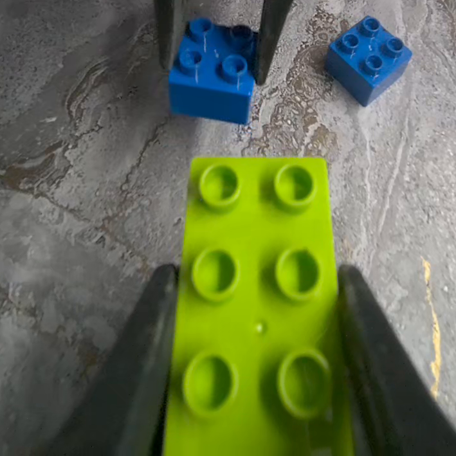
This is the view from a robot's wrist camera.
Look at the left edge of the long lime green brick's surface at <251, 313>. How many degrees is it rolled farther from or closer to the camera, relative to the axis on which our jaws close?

0 degrees.

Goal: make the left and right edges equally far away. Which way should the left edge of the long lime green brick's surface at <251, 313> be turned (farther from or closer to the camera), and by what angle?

Turn it 2 degrees closer to the camera.

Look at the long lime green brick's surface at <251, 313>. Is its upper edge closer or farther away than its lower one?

Farther away.

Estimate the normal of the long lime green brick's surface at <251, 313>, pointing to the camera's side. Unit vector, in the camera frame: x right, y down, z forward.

[-0.07, -0.29, -0.95]

